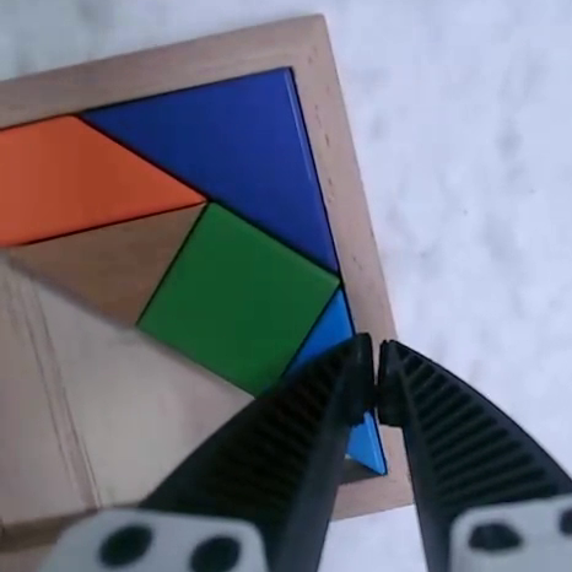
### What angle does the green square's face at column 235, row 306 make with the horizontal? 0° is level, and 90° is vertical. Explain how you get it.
Normal (right, down, forward): (-0.18, 0.16, -0.97)
Up: (-0.17, 0.10, -0.98)
Result: 4°

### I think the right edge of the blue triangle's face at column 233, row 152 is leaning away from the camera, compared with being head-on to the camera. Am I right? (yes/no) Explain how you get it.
Normal (right, down, forward): (-0.15, 0.10, -0.98)
Result: no

